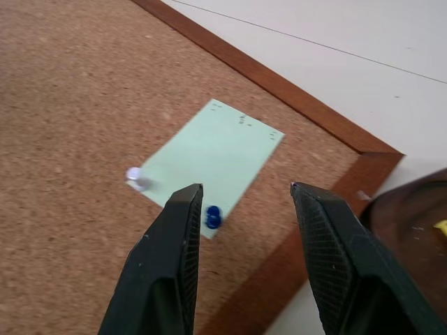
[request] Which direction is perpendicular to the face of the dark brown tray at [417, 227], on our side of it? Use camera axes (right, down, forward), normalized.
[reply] x=0.08, y=-0.56, z=-0.83
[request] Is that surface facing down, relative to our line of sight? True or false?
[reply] false
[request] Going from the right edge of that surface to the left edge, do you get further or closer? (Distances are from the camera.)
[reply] closer
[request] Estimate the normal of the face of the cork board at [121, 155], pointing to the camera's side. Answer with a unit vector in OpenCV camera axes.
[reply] x=0.07, y=-0.56, z=-0.83
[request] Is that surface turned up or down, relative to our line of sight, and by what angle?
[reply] 38 degrees up
